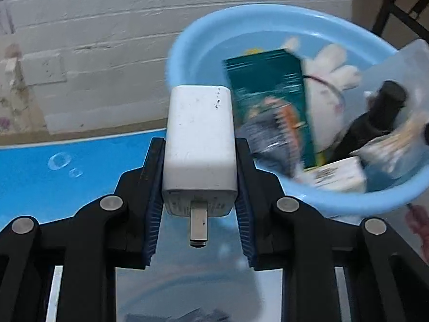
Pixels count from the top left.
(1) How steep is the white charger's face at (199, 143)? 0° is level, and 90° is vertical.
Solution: 12°
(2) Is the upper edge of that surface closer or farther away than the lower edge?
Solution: farther away
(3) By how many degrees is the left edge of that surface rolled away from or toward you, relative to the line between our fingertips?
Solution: toward me by 4°
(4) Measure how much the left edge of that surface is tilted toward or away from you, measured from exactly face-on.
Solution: toward me by 6°
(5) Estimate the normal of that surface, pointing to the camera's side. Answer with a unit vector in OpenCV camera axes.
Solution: x=0.14, y=-0.41, z=-0.90
